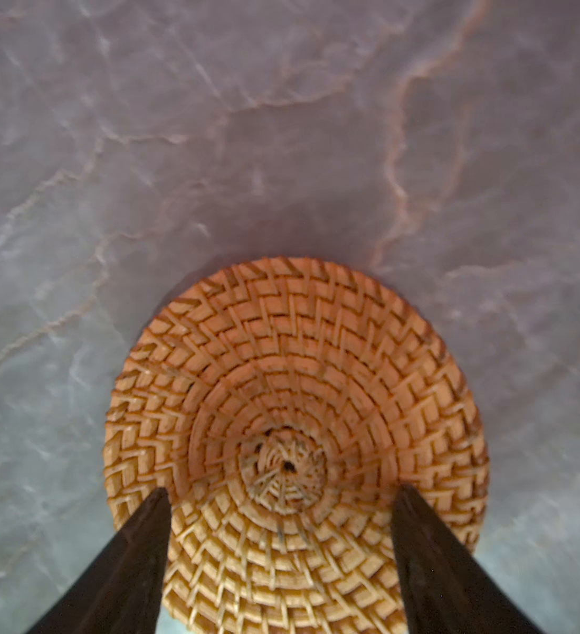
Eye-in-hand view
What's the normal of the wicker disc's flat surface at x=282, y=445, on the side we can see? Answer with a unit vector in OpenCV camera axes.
(-0.07, -0.01, -1.00)
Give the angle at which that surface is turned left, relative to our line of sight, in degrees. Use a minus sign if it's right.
6
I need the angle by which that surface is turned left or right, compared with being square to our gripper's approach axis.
Left by 7 deg.
